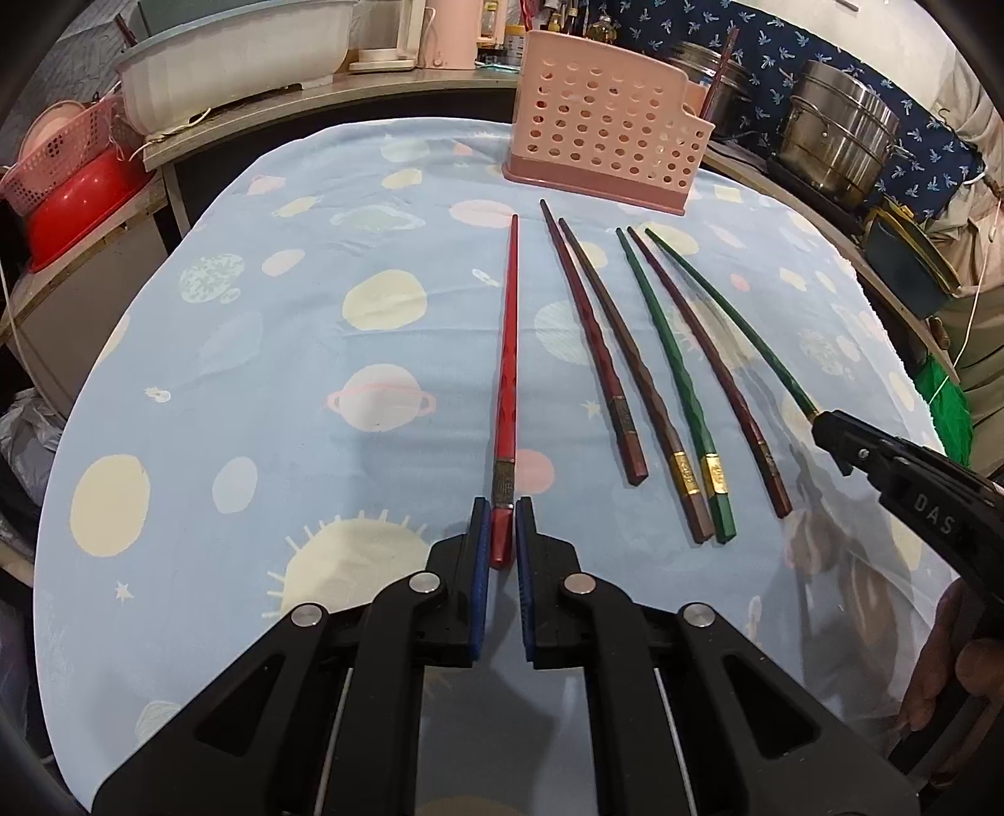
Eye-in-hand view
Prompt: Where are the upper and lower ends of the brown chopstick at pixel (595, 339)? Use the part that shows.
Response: (540, 199) and (640, 484)

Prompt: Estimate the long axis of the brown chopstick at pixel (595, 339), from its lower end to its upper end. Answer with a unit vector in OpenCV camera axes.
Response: (-0.10, -0.82, 0.57)

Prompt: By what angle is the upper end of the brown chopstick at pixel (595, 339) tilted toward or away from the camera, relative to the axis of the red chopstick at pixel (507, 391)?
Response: Toward the camera by 4 degrees.

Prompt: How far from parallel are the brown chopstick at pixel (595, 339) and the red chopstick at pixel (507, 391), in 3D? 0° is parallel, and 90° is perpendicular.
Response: 8 degrees.

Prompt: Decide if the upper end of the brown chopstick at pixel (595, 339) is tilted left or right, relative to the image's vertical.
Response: Left.

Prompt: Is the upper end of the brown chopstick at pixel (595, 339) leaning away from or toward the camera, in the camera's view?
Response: Away from the camera.

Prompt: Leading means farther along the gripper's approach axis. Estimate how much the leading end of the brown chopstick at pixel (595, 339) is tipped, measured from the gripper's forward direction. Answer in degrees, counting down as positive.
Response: -40

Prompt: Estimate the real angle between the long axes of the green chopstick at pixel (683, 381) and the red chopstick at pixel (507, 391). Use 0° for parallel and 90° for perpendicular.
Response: 3 degrees.

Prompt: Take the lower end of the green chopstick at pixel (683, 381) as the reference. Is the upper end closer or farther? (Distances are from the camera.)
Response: Farther.

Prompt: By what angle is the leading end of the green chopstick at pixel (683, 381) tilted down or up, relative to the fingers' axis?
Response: Up by 39 degrees.

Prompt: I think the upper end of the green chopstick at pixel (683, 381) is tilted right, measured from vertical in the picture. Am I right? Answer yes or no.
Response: No.

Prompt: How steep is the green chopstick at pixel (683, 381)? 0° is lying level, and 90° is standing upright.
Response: 1 degree.

